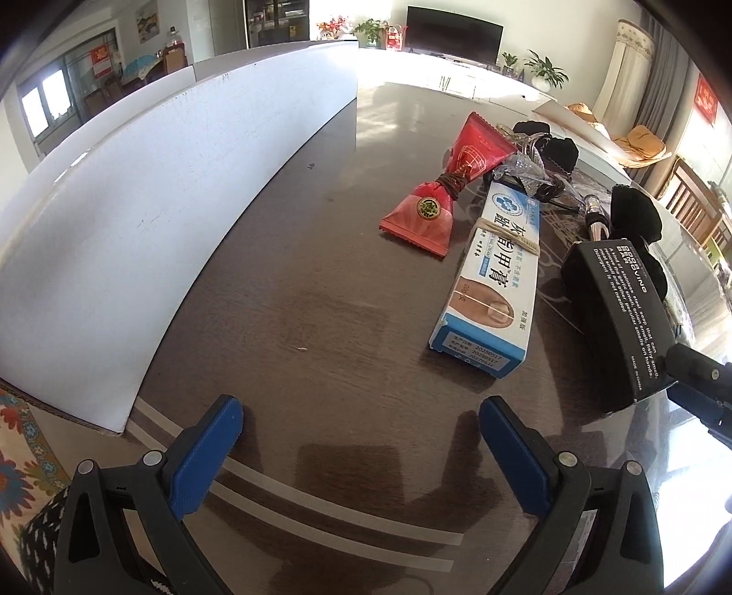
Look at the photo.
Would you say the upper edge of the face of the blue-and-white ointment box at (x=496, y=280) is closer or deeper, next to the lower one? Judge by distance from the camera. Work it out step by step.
Normal (right, down, forward): x=0.06, y=-0.58, z=-0.82
Result: Deeper.
